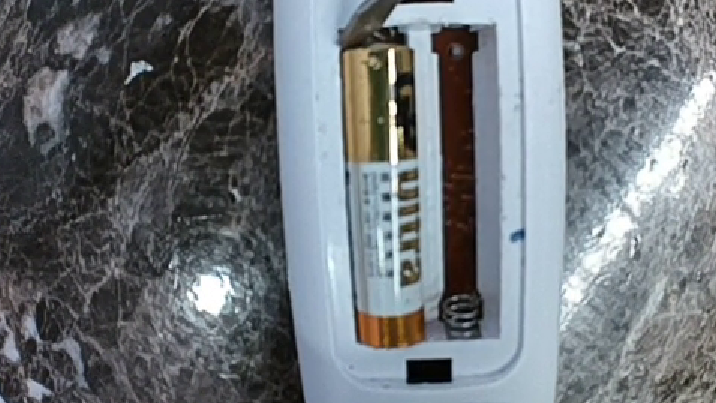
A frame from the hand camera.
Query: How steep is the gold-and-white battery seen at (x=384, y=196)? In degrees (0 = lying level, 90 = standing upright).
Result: 2 deg
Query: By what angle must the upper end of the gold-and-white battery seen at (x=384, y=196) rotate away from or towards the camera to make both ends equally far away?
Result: Turn it 11 deg away from the camera
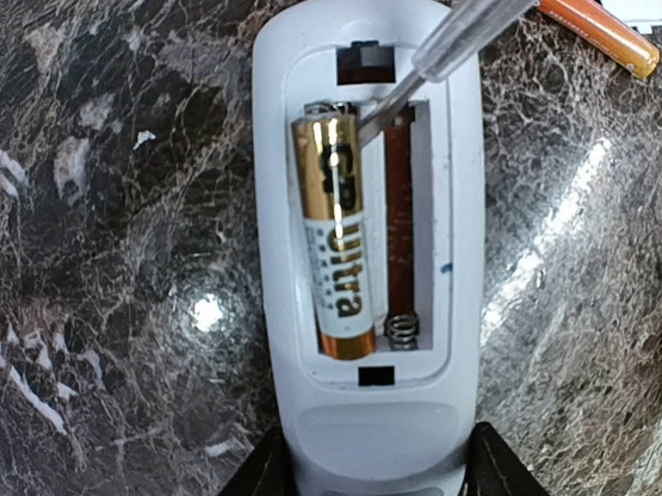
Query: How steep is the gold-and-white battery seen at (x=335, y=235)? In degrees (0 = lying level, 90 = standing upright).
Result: 9 deg
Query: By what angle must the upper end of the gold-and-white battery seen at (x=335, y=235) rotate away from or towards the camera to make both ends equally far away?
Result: Turn it 19 deg away from the camera
